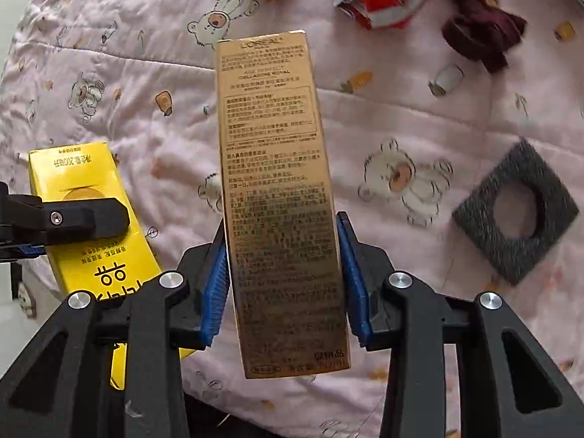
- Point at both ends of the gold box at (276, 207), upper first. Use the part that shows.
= (258, 34) and (297, 377)
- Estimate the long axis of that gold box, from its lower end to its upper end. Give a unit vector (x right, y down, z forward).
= [-0.12, -0.99, 0.05]
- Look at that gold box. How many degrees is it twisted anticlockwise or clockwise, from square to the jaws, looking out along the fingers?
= 8 deg anticlockwise
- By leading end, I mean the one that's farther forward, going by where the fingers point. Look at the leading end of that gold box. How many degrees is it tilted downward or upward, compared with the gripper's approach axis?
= 58 deg up
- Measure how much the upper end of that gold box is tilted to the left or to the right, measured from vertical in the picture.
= 7 deg left
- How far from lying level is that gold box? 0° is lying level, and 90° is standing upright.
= 7 deg
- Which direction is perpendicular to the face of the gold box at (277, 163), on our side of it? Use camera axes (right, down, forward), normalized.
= [-0.03, -0.03, -1.00]
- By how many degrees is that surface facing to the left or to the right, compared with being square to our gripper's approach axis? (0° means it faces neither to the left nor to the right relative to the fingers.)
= 4 deg left
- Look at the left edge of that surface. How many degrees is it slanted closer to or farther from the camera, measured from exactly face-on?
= 4 deg farther
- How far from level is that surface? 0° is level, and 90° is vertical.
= 15 deg
